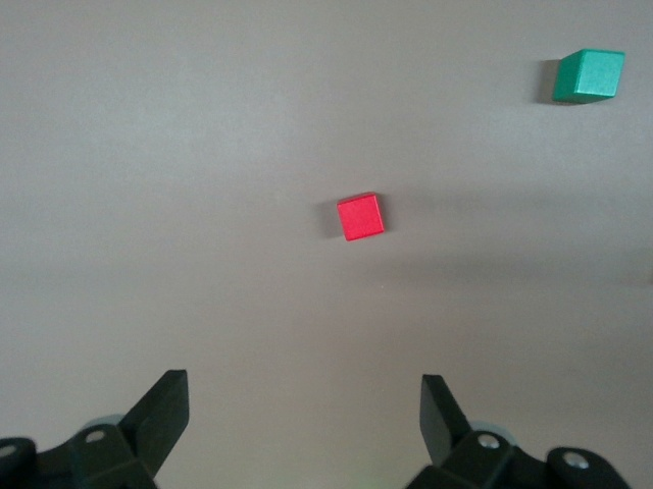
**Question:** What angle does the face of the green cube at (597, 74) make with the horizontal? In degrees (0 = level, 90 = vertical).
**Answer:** 1 degree

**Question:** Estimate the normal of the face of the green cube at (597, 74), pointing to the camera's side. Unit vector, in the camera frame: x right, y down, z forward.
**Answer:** [-0.03, 0.22, -0.98]

